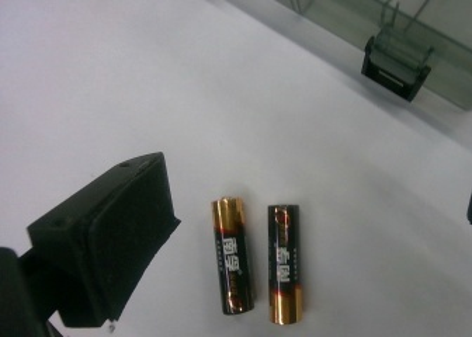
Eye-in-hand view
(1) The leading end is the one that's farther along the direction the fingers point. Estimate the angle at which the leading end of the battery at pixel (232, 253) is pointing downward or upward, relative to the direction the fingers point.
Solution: Upward by 66 deg.
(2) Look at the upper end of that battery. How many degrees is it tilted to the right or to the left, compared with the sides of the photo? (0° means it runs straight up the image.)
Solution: To the left by 6 deg.
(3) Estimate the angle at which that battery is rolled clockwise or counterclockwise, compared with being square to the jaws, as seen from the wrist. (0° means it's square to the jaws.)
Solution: Counterclockwise by 9 deg.
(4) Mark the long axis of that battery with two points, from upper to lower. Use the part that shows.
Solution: (226, 197) and (239, 313)
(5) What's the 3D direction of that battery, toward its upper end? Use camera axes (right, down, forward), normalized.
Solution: (-0.11, -0.99, 0.12)
